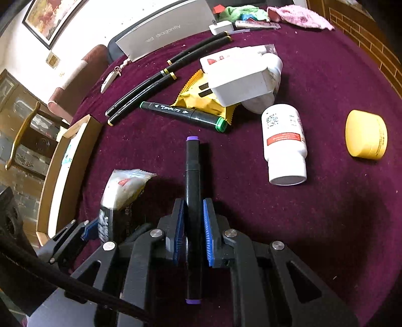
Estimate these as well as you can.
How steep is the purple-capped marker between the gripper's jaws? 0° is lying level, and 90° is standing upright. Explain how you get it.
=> Ends: upper (192, 136); lower (195, 304)
Axis, lower to upper (right, down, forward): x=-0.04, y=-0.90, z=0.44
Up: x=-0.36, y=-0.39, z=-0.85
Result: 1°
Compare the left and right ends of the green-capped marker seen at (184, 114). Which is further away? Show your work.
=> Ends: left (140, 104); right (227, 127)
Axis, right to left (right, down, forward): x=-0.75, y=-0.39, z=0.53
Result: left
